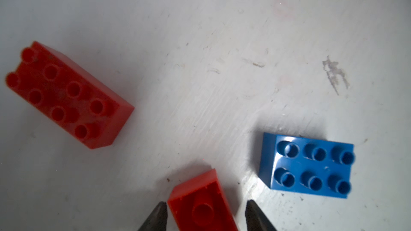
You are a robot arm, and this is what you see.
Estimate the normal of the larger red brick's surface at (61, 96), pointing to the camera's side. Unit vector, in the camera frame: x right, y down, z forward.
(0.01, -0.05, -1.00)
